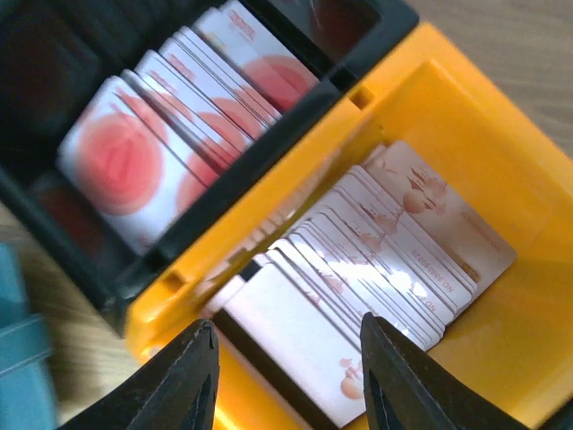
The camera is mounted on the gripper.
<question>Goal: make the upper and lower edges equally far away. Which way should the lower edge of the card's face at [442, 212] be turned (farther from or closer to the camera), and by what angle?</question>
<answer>Turn it farther from the camera by 1°</answer>
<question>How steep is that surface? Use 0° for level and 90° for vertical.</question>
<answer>4°</answer>
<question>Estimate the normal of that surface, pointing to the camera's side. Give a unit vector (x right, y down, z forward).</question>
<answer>x=-0.04, y=-0.02, z=-1.00</answer>
